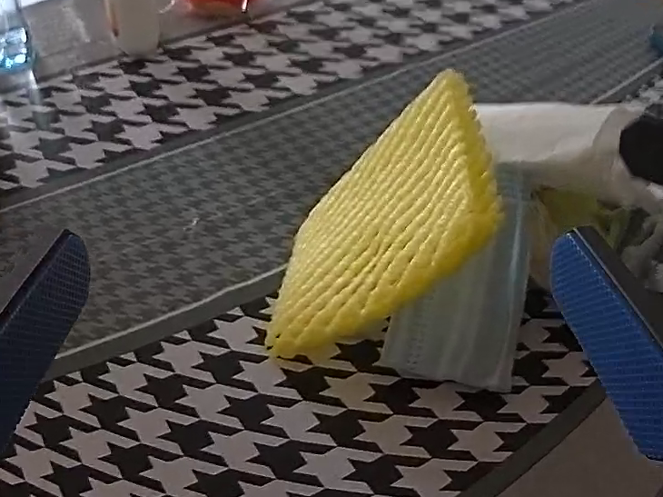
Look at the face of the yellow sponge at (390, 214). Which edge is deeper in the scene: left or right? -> the left edge
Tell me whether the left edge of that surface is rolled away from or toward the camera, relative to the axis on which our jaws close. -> away from the camera
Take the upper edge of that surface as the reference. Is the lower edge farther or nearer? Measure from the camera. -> nearer
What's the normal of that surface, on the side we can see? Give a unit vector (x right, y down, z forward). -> x=-0.83, y=-0.30, z=-0.46
